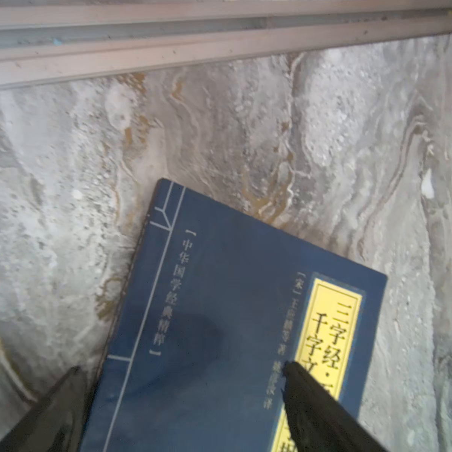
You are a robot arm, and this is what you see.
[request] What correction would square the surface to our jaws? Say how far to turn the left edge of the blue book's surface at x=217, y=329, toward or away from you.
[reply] Turn it 18° away from me.
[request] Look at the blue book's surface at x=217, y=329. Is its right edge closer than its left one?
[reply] No.
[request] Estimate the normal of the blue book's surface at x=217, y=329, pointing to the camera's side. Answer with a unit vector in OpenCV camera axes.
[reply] [0.47, -0.04, -0.88]
